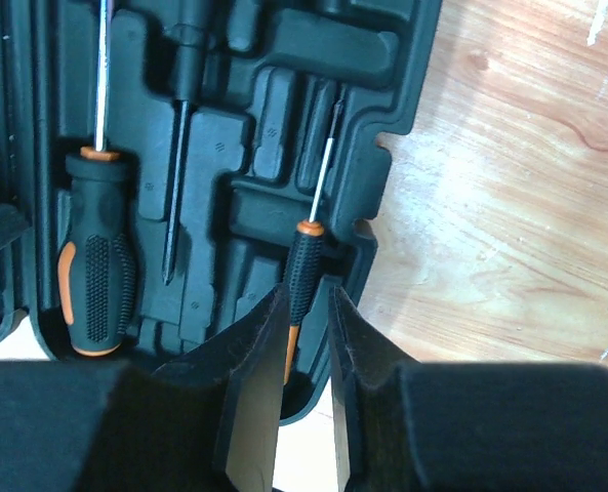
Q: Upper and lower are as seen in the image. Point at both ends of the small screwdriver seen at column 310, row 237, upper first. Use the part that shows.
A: column 338, row 91 and column 283, row 382
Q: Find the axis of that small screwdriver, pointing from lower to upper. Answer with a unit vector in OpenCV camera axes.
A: [0.18, -0.94, -0.29]
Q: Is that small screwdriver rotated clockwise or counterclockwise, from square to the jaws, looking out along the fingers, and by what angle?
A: 13° clockwise.
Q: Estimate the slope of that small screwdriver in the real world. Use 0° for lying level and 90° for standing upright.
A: 4°.
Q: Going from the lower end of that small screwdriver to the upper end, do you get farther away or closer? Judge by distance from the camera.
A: Closer.
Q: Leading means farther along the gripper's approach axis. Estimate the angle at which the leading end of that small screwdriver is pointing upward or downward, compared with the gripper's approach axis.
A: 56° upward.
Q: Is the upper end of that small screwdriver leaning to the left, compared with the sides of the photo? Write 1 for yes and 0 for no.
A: 0
